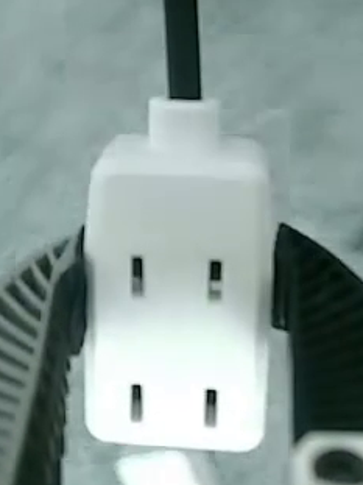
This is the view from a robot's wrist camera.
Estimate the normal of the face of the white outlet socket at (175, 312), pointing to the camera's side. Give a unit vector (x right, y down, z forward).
[-0.10, 0.33, -0.94]
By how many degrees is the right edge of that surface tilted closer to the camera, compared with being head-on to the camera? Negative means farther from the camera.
7
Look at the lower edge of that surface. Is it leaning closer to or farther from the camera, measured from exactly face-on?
Farther from the camera.
